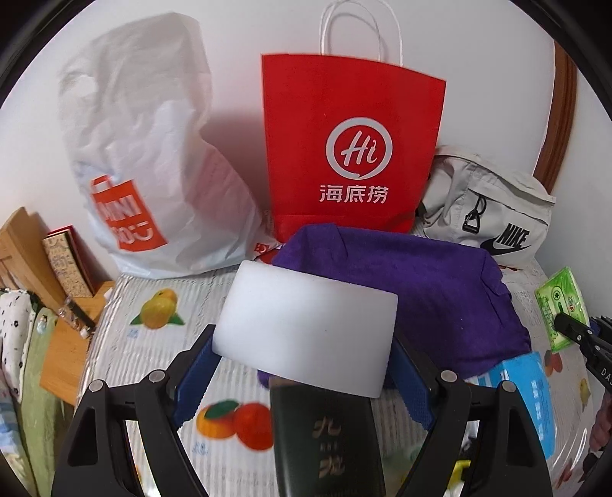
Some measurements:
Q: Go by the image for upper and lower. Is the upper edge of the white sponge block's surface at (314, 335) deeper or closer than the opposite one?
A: Deeper.
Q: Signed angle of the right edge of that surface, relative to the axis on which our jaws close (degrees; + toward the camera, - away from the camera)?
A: 4
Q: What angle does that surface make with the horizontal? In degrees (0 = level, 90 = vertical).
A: 16°.
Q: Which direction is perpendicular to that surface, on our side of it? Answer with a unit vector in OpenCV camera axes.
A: [-0.04, -0.50, -0.87]
